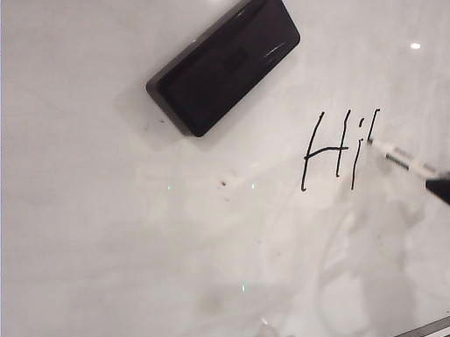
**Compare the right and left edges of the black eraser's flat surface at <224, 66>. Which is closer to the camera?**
The left edge

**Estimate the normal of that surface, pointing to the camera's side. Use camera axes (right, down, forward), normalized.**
[0.43, 0.14, -0.89]

